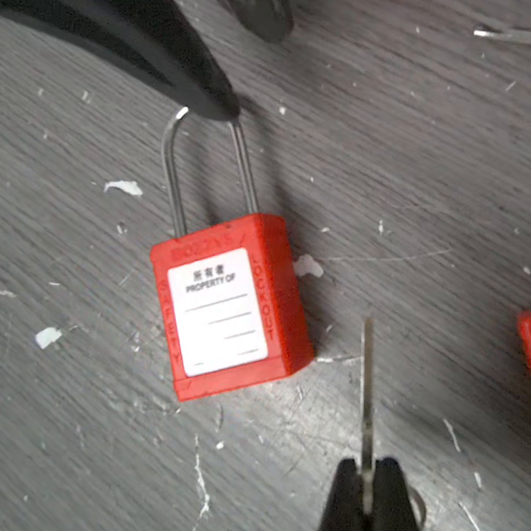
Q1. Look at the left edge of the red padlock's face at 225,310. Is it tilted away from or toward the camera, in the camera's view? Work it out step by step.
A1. Normal (right, down, forward): (-0.43, 0.03, -0.90)
Result: away

